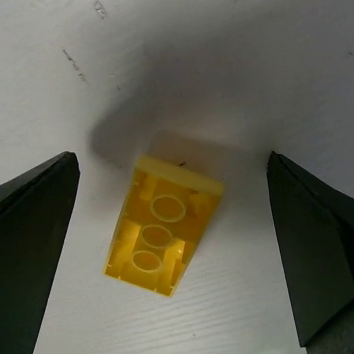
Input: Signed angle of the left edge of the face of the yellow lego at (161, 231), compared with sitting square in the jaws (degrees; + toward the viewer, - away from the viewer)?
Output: -10
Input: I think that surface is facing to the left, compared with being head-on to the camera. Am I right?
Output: yes
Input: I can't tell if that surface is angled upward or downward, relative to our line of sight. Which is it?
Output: down
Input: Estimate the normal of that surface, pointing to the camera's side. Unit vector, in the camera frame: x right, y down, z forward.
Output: [-0.20, 0.61, -0.76]
